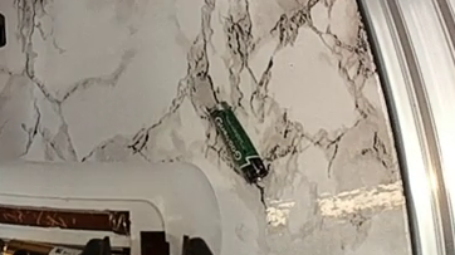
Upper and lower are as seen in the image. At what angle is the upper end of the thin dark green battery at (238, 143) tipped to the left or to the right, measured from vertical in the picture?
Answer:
30 degrees left
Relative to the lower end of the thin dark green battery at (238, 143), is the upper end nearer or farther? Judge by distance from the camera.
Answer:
farther
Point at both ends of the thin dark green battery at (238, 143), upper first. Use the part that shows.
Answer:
(217, 106) and (259, 180)
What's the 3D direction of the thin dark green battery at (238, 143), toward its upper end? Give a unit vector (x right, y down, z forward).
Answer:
[-0.48, -0.83, 0.27]
